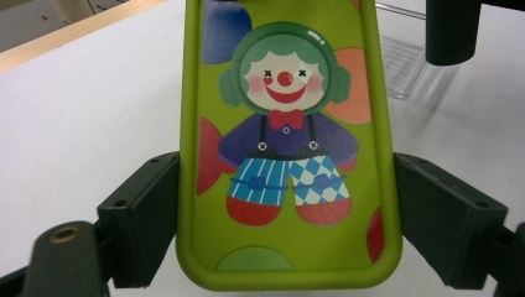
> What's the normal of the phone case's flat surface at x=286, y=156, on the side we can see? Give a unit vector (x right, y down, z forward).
[0.03, -0.16, -0.99]
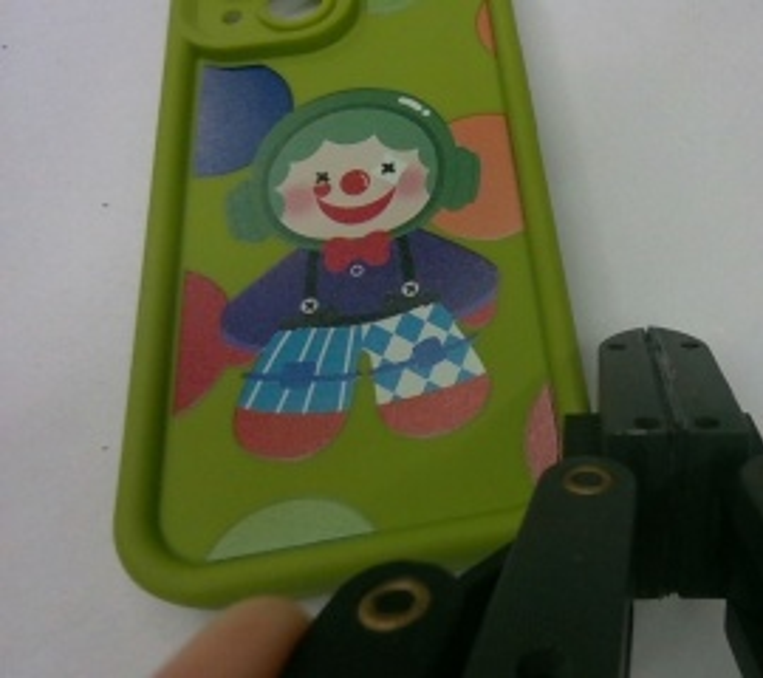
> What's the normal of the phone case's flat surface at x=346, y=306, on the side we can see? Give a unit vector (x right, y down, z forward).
[-0.33, -0.36, -0.87]
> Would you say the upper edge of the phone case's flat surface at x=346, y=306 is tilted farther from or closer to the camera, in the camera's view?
Farther.
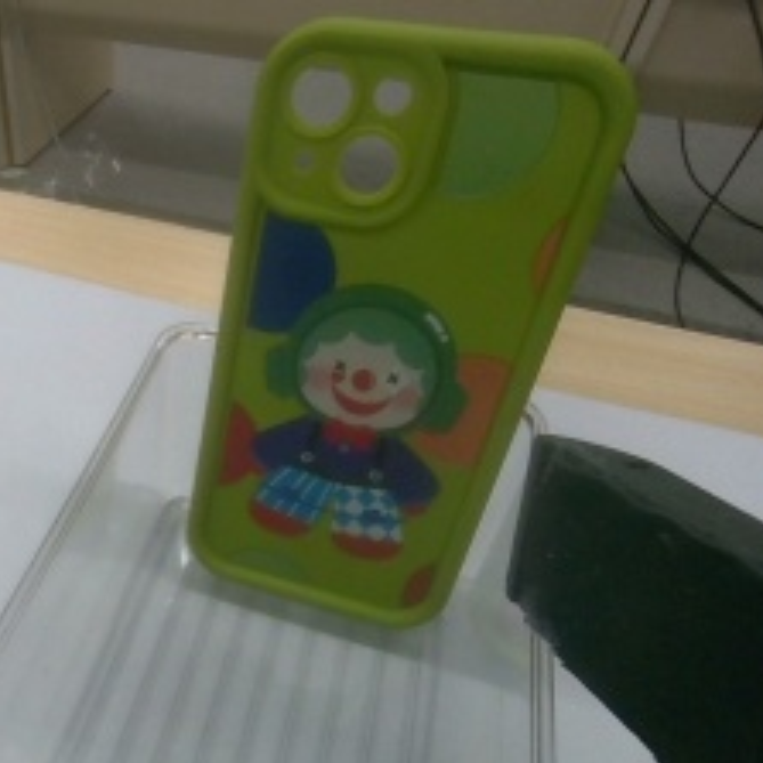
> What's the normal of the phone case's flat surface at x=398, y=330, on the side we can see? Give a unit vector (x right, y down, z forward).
[-0.04, 0.40, -0.92]
